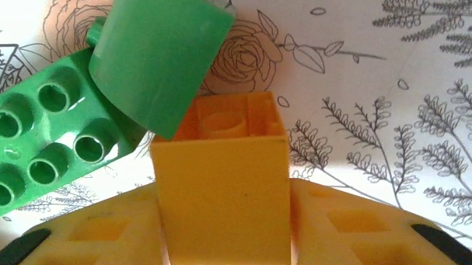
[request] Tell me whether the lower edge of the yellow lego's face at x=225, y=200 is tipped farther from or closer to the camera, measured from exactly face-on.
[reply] Farther
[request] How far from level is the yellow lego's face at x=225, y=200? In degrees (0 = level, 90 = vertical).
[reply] 3 degrees
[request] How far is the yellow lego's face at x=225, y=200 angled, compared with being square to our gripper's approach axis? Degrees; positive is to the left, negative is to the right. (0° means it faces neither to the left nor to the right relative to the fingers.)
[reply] 3
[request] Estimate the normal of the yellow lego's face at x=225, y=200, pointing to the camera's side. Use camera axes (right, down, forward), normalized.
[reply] (-0.02, 0.40, -0.92)
